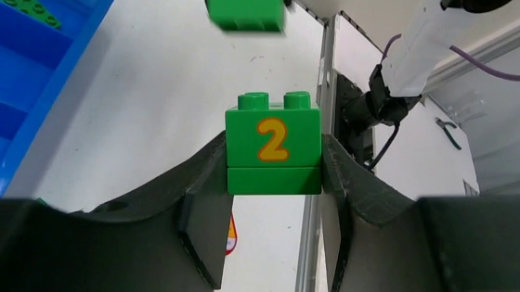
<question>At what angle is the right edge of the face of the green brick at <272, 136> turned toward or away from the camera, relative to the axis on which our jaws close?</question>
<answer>2 deg toward the camera</answer>
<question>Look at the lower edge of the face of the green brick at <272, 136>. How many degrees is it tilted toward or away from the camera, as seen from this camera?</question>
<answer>8 deg away from the camera</answer>
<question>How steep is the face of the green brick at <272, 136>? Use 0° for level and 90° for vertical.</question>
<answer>56 deg</answer>
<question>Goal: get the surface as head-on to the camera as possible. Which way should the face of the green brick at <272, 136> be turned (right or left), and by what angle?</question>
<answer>turn it 5 deg right</answer>
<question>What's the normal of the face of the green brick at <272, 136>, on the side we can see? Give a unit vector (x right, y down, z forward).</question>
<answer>[-0.13, 0.16, -0.98]</answer>
